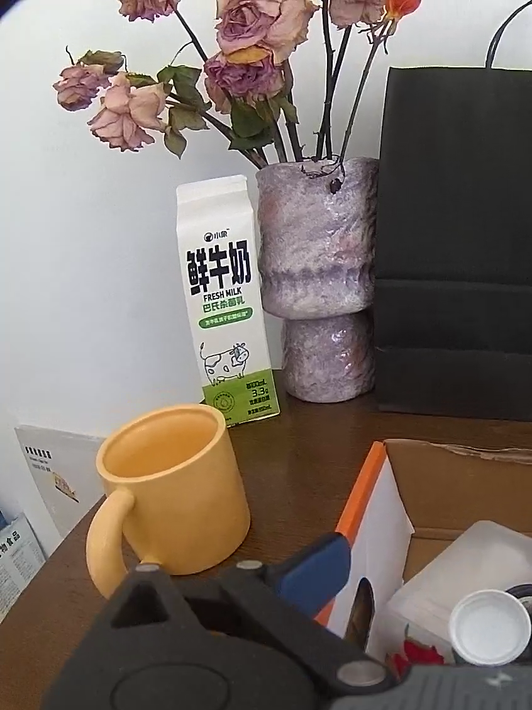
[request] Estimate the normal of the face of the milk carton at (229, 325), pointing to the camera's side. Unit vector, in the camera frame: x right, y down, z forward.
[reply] (0.17, 0.27, -0.95)
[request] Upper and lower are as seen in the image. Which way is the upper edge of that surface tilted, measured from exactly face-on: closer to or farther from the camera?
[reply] Closer to the camera.
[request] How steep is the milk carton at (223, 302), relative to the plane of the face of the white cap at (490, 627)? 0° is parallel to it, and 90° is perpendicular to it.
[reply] 67°.
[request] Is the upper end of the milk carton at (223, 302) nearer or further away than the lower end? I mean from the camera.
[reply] Nearer.
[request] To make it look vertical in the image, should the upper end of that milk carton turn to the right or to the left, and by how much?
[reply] Turn it to the right by 7°.
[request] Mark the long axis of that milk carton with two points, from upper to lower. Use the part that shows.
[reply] (215, 178) and (243, 424)
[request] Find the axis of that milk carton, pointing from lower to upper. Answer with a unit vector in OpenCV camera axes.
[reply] (-0.15, -0.95, -0.27)
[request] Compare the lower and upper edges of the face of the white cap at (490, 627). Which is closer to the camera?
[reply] The lower edge.
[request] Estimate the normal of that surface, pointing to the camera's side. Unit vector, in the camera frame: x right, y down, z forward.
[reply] (-0.27, -0.75, -0.60)
